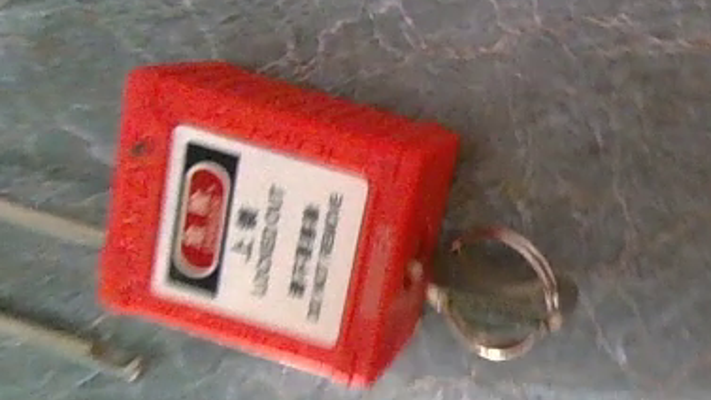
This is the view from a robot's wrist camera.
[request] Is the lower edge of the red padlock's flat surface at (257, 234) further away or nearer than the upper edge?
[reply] Further away.
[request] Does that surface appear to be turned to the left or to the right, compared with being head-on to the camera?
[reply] Left.
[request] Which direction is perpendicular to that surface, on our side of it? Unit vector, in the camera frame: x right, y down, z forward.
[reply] (-0.38, 0.23, -0.90)
